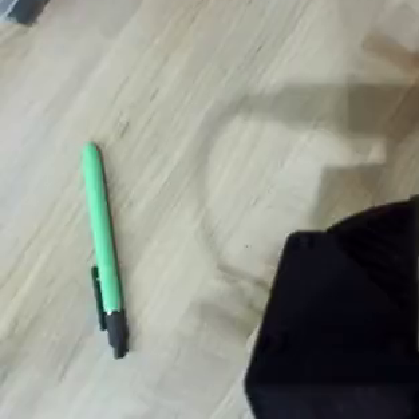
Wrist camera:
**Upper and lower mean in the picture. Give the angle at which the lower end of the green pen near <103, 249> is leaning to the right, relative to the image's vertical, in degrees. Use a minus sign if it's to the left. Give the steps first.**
Ends: lower <116, 358>; upper <90, 142>
Result: 7

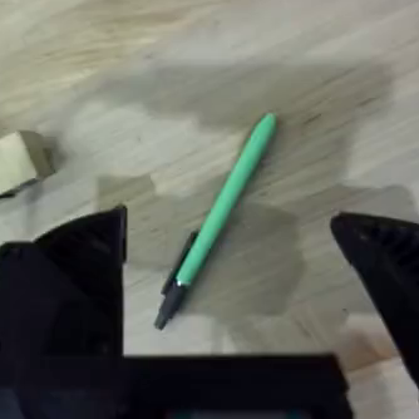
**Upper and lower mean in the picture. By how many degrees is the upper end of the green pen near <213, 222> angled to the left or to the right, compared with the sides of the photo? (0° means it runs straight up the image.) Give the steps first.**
Ends: upper <274, 115>; lower <155, 326>
Result: 29° right.

